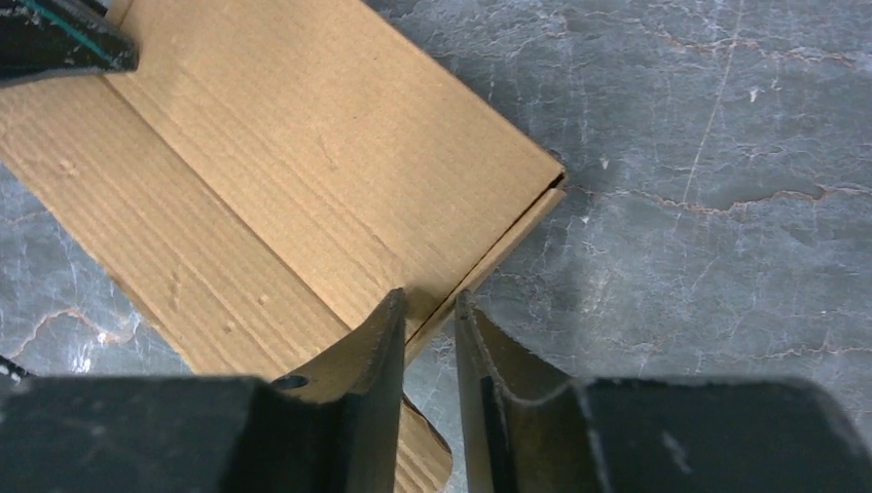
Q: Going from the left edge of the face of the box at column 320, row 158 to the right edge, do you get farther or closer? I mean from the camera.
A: Closer.
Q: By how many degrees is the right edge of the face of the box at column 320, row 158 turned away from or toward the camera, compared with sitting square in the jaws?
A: Toward by 13 degrees.
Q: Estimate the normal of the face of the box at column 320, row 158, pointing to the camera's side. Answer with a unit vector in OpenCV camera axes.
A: (-0.21, 0.00, -0.98)
